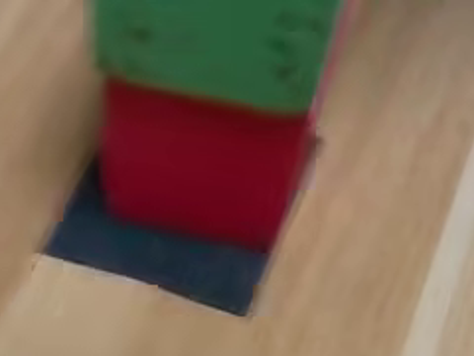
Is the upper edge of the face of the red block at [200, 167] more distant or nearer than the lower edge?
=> Nearer
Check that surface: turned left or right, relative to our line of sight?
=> Left
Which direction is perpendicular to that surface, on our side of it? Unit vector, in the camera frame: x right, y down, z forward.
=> [-0.21, 0.66, -0.72]
